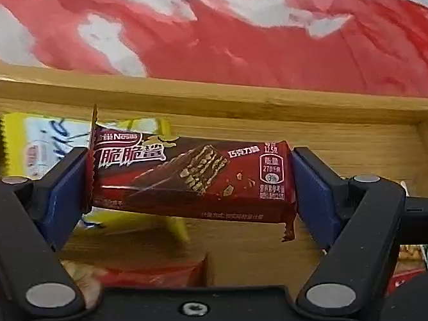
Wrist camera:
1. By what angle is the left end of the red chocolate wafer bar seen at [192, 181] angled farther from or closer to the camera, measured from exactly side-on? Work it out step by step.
Ends: left [85, 170]; right [300, 187]
Axis, right to left (right, down, forward): (-0.99, -0.08, -0.07)
Result: Closer by 2 deg
